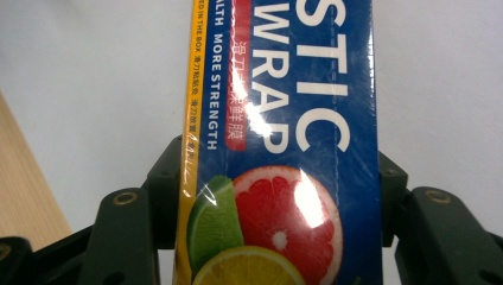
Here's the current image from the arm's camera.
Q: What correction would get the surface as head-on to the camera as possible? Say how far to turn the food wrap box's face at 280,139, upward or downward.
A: turn it 11° down
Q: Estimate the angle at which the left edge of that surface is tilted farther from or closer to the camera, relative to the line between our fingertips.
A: 1° farther
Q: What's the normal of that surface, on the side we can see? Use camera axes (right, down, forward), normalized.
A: [-0.01, -0.18, -0.98]
